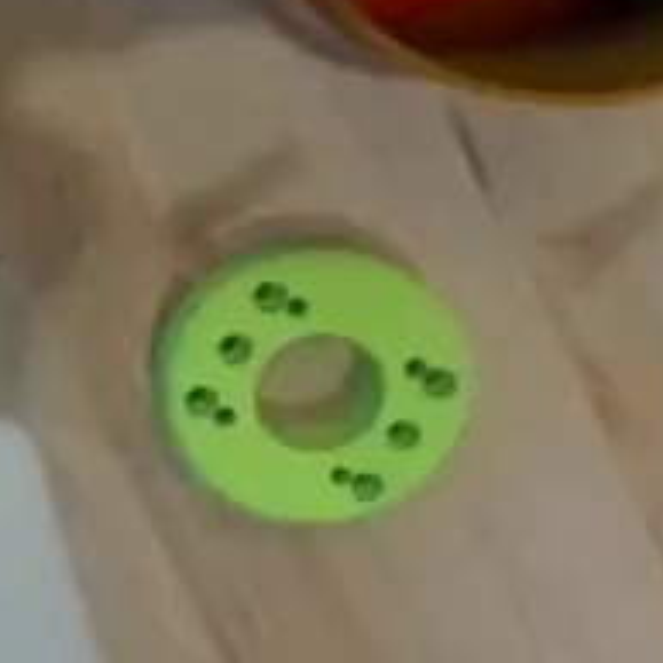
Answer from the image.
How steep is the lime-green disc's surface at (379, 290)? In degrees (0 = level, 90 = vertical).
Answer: 0 degrees
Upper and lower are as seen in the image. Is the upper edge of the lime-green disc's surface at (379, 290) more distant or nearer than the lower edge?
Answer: nearer
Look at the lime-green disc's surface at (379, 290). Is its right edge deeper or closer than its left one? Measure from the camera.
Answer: deeper
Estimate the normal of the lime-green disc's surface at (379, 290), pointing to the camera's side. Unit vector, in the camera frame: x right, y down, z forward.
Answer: (0.35, 0.26, -0.90)
